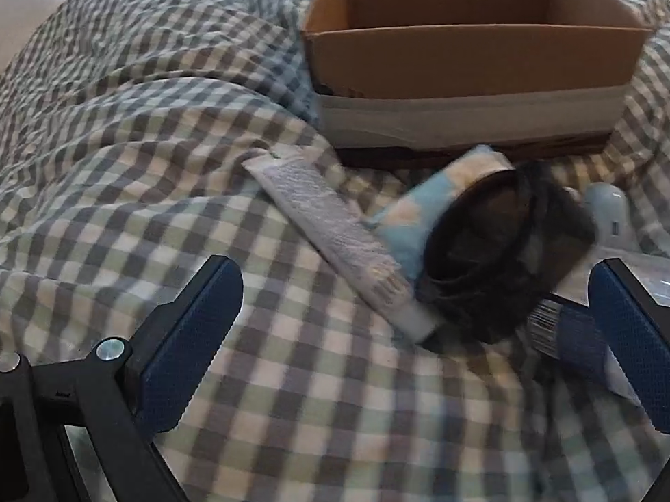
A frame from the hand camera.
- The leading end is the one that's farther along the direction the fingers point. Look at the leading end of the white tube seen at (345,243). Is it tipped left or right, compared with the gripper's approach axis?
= left
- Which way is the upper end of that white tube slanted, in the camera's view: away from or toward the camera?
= away from the camera
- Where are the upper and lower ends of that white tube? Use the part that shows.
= (265,145) and (430,337)
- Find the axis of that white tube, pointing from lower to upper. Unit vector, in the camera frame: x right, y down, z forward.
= x=-0.61, y=-0.73, z=0.30
